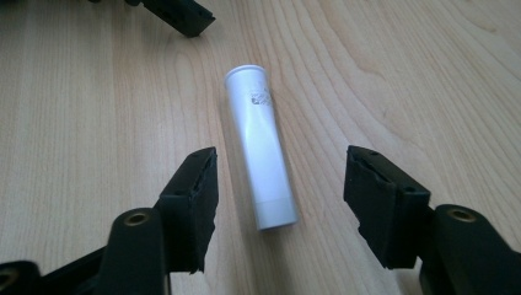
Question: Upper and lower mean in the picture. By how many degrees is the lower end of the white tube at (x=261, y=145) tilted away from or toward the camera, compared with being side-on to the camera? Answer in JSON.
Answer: {"direction": "toward", "degrees": 22}

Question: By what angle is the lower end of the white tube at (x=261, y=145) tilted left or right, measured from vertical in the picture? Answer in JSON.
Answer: {"direction": "right", "degrees": 14}

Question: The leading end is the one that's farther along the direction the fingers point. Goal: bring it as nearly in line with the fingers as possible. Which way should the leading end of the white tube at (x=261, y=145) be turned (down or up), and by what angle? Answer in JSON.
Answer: {"turn": "down", "degrees": 52}

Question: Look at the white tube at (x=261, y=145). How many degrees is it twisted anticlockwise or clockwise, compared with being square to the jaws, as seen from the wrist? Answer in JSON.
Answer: {"direction": "anticlockwise", "degrees": 16}

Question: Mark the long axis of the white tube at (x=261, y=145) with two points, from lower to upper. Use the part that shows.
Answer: (x=280, y=225) and (x=241, y=65)

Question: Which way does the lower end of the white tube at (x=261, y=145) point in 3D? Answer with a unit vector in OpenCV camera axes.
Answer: x=0.22, y=0.92, z=-0.33

